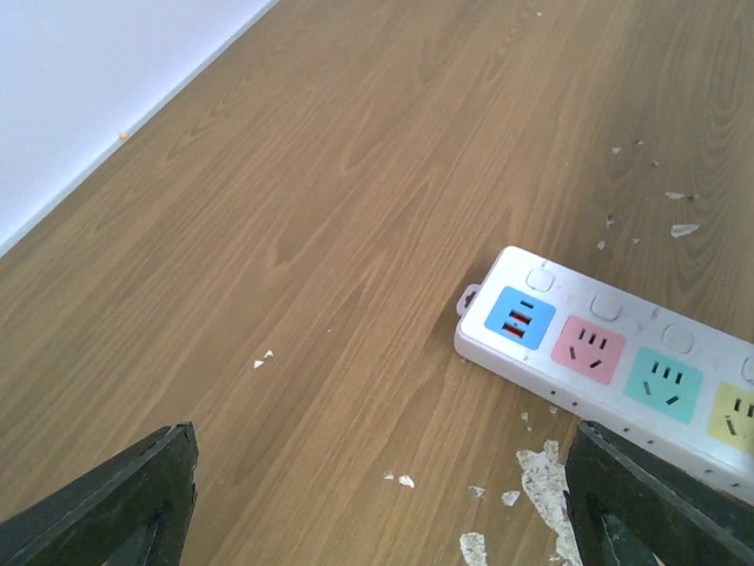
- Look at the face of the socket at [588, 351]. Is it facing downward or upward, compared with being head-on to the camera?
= Up.
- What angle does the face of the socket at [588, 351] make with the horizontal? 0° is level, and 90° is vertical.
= 1 degree.
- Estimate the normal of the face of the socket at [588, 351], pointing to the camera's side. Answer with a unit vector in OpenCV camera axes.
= [-0.07, -0.54, -0.84]
